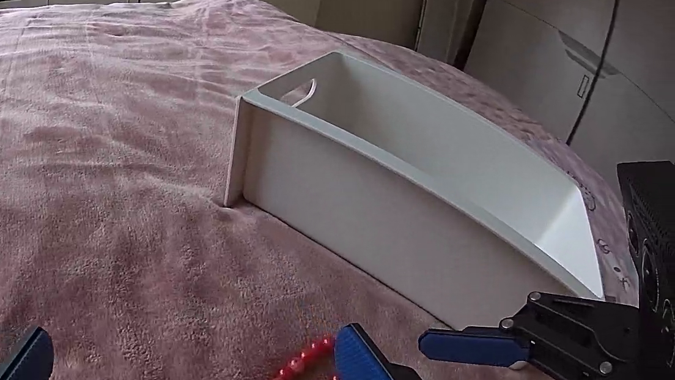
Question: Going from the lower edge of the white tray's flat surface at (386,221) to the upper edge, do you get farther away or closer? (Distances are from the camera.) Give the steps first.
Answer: Normal (right, down, forward): [-0.42, 0.51, -0.75]
Result: closer

